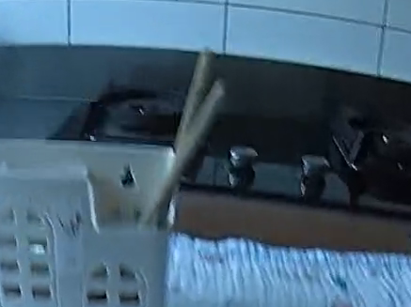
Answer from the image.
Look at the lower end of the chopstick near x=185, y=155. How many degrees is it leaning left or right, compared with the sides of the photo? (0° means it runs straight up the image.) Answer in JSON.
{"direction": "left", "degrees": 27}
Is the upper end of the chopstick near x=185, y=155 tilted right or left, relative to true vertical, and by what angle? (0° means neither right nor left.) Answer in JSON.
{"direction": "right", "degrees": 19}
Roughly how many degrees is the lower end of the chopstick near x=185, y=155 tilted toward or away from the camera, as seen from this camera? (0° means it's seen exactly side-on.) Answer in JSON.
{"direction": "away", "degrees": 43}
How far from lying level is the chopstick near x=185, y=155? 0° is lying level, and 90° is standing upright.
58 degrees.
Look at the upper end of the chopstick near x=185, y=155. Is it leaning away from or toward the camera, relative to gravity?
Toward.
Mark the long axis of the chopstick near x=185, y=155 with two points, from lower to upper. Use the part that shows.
x=147, y=228 and x=222, y=82
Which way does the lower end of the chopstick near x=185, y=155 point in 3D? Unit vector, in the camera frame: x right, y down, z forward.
(-0.37, 0.67, 0.65)
